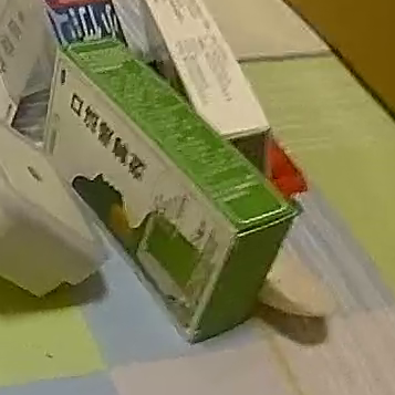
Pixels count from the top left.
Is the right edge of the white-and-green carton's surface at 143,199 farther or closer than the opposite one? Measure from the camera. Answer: Closer
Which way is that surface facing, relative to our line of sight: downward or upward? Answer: Down
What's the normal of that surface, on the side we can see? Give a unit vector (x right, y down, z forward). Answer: (-0.74, 0.21, -0.65)
